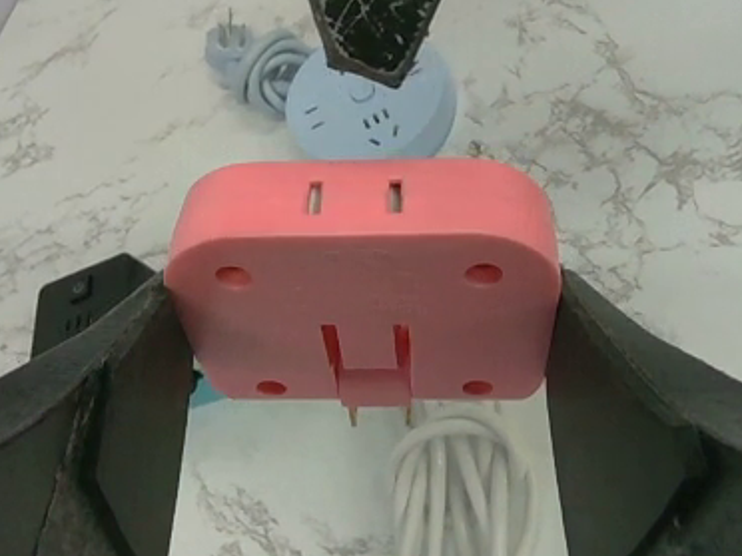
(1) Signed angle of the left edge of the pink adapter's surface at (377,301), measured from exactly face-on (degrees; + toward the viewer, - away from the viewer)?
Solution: -2
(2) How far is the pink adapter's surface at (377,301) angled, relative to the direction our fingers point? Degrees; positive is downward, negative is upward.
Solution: -5
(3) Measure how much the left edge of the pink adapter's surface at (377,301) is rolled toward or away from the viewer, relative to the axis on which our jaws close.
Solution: 1 degree away
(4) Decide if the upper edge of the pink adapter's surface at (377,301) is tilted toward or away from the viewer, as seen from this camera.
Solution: toward
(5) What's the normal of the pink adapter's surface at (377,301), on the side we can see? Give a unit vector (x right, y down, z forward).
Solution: [-0.03, 0.79, -0.62]
